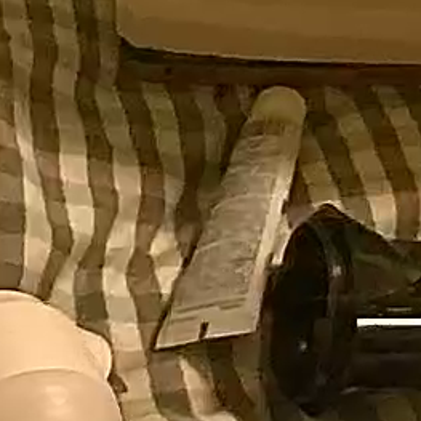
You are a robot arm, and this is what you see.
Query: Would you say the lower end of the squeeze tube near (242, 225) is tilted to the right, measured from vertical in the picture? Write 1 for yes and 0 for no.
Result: 0
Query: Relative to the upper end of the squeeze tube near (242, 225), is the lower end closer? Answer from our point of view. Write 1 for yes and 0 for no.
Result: 1
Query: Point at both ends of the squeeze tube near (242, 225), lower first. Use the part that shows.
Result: (192, 362) and (289, 86)
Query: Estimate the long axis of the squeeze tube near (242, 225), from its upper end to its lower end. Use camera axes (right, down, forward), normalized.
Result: (-0.27, 0.73, -0.63)
